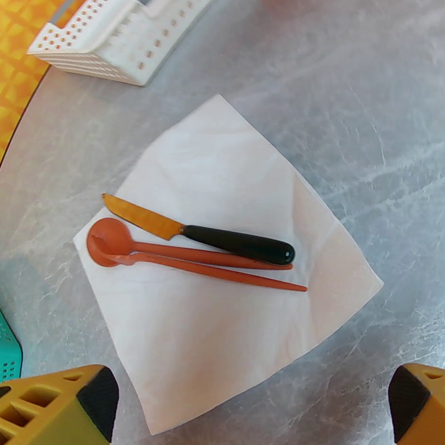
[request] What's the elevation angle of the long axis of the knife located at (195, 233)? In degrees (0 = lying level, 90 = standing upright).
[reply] 3 deg.
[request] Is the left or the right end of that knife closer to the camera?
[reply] The right end.
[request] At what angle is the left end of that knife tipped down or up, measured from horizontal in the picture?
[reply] 15 deg up.
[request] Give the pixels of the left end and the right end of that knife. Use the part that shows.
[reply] (99, 206) and (293, 258)
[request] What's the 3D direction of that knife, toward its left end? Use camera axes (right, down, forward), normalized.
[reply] [-0.81, -0.18, 0.56]
